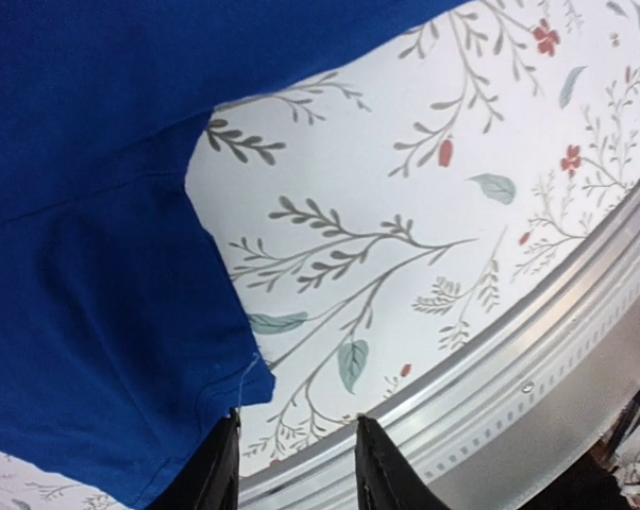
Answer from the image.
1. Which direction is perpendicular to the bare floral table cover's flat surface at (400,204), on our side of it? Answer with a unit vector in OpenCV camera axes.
x=0.31, y=0.42, z=-0.86
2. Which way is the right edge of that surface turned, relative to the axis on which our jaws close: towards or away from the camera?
away from the camera
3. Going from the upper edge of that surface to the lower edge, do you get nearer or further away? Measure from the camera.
further away
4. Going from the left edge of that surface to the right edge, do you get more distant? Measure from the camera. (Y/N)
Y
